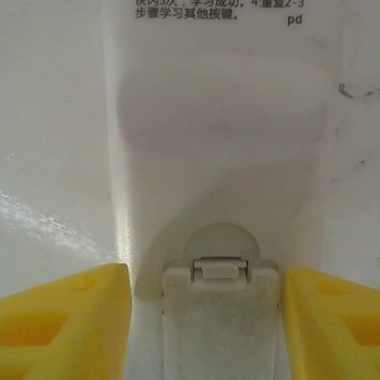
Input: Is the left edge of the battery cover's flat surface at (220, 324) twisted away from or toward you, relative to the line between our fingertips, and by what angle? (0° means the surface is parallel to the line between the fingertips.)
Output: 0°
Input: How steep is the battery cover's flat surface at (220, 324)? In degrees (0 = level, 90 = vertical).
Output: 2°
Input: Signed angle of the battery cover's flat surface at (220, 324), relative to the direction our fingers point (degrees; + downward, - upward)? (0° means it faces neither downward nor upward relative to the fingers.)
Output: -8
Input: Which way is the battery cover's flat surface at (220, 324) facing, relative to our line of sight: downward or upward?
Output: Down
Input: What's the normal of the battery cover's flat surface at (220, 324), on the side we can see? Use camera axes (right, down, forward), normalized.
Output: (-0.03, 0.44, -0.90)
